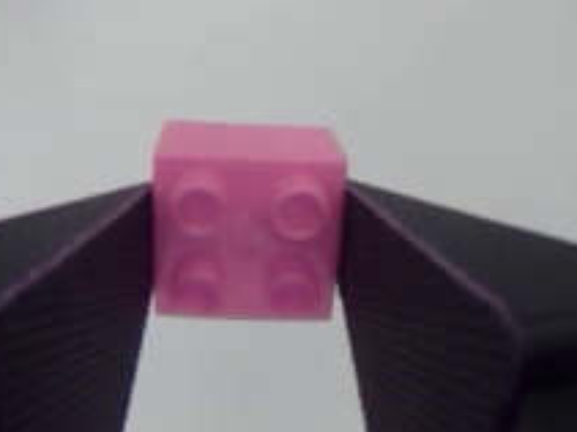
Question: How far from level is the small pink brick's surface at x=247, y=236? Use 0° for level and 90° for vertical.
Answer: 8°

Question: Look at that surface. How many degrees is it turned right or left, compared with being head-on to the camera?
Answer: 0°

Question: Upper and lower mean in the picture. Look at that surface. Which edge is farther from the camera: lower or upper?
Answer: The lower edge

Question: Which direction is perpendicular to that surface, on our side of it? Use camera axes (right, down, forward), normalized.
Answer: x=0.06, y=0.34, z=-0.94

